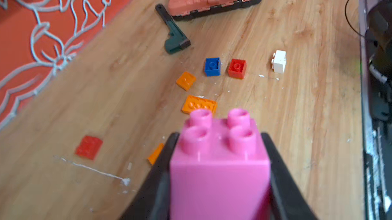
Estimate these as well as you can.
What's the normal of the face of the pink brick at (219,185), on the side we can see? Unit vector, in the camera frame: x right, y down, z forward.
x=-0.12, y=0.47, z=-0.87
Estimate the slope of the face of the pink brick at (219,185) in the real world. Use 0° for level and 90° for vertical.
57 degrees
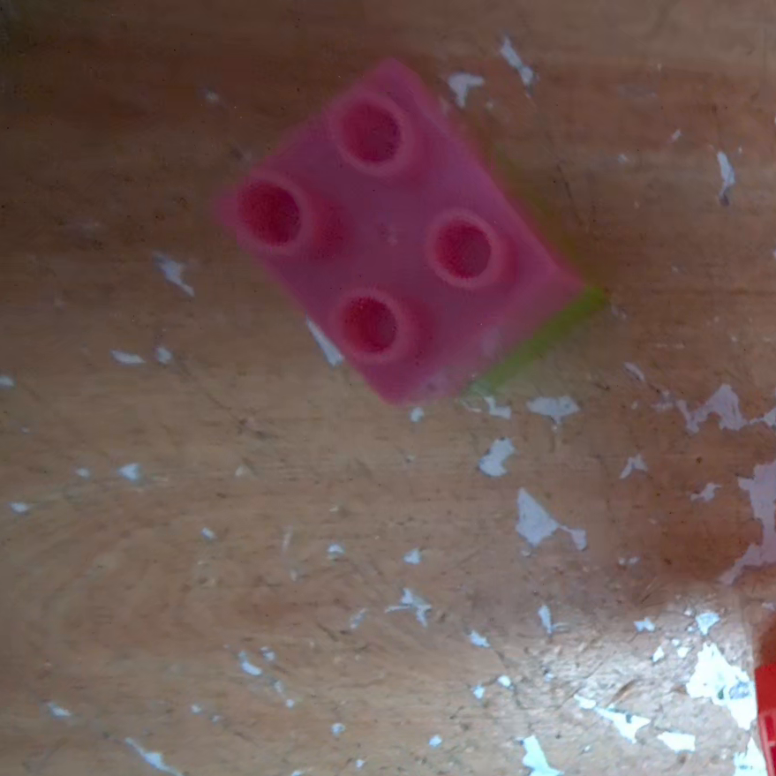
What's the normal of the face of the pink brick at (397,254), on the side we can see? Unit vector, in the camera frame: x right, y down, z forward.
x=-0.47, y=0.04, z=-0.88
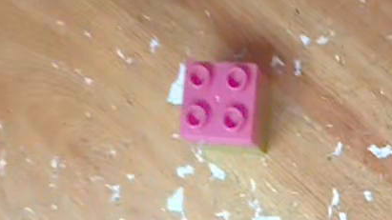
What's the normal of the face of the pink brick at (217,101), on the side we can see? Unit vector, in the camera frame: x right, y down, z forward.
x=-0.32, y=-0.13, z=-0.94
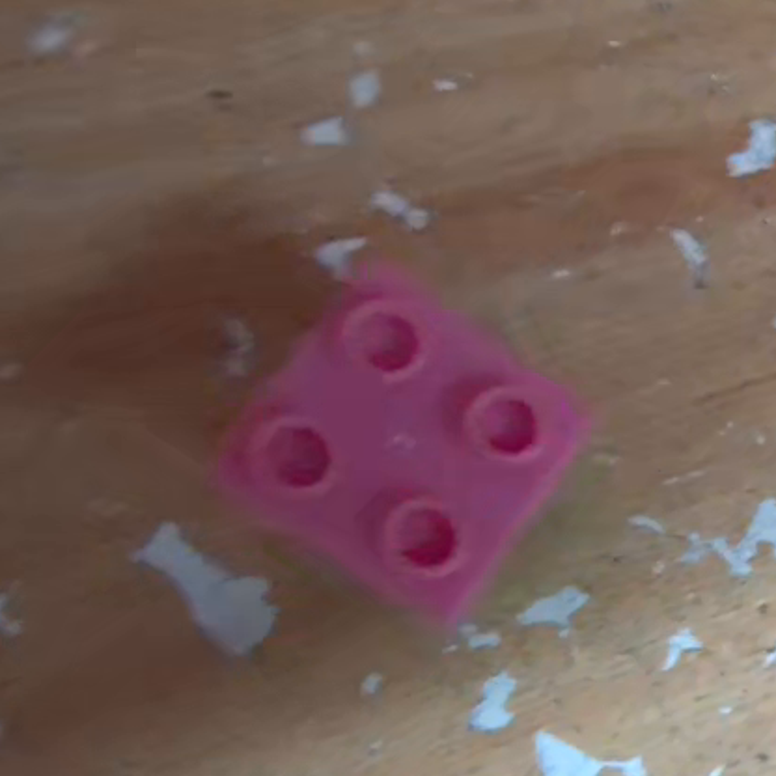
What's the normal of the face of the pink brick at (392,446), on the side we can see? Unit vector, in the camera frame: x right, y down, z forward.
x=-0.12, y=-0.12, z=-0.99
